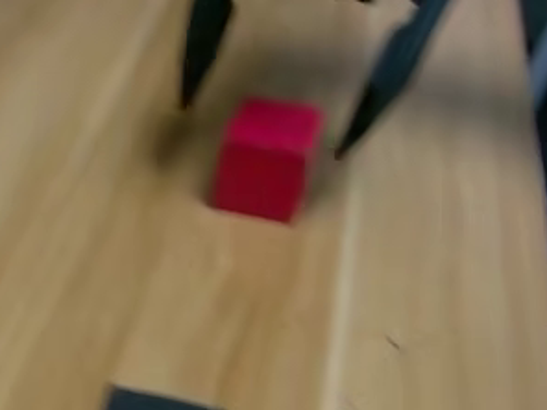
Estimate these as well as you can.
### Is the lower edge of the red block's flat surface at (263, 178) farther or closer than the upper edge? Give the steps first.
Normal (right, down, forward): x=-0.18, y=0.46, z=-0.87
Result: farther

